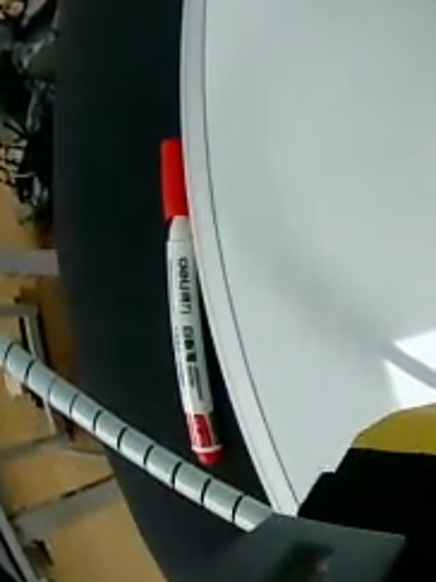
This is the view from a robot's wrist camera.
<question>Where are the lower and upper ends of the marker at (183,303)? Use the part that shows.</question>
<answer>(213,463) and (179,140)</answer>
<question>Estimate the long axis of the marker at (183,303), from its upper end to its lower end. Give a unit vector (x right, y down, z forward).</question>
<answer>[0.07, 1.00, 0.05]</answer>
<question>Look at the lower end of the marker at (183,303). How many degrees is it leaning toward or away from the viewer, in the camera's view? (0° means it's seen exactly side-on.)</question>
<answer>Away by 4 degrees</answer>
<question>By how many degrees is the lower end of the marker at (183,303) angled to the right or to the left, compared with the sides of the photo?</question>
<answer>Right by 6 degrees</answer>
